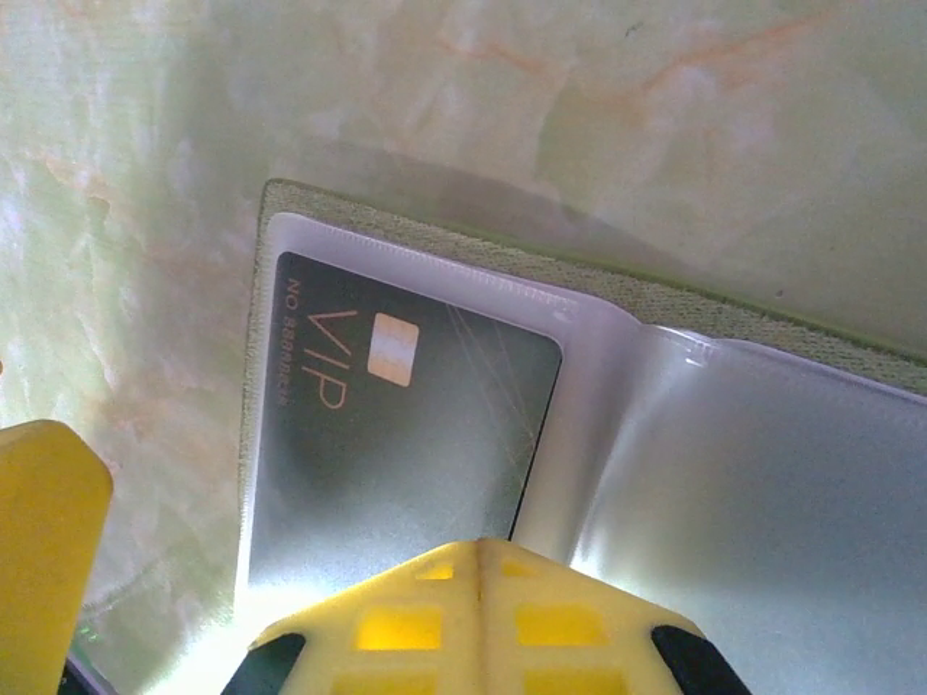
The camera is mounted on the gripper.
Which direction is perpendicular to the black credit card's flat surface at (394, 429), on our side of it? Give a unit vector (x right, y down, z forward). x=-0.44, y=0.20, z=-0.87
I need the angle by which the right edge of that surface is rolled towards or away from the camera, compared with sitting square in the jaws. 25° towards the camera
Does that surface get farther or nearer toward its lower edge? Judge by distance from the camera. farther
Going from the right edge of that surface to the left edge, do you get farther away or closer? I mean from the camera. farther away
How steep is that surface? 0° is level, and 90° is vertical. 7°
